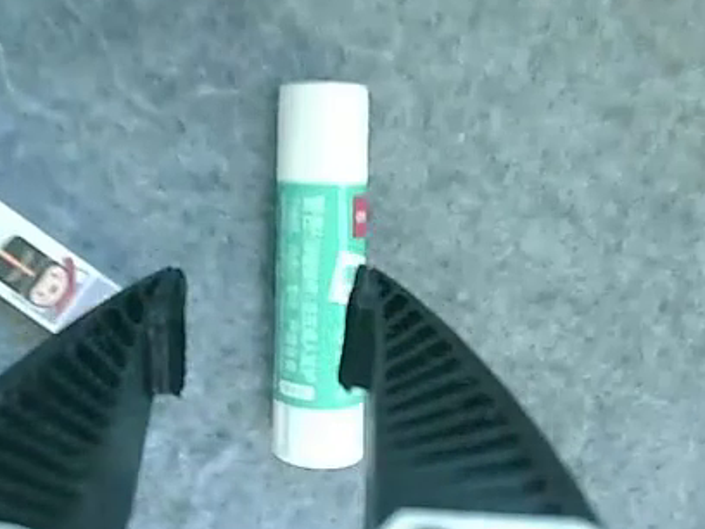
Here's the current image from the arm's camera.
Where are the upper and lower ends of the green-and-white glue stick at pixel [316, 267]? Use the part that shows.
[330, 82] and [300, 468]
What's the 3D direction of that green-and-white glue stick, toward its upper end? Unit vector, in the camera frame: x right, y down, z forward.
x=0.09, y=-0.99, z=-0.14
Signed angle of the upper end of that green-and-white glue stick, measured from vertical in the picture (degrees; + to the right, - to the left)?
4
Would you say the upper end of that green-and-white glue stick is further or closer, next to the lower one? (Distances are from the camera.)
closer
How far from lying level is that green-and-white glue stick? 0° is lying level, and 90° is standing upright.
2 degrees
